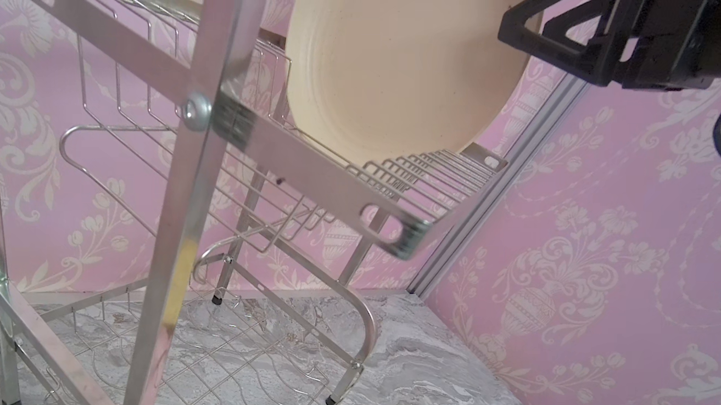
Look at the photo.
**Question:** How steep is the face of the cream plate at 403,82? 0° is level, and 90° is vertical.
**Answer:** 77 degrees

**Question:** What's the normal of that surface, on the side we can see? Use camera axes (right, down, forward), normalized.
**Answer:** [-0.05, 0.02, -1.00]

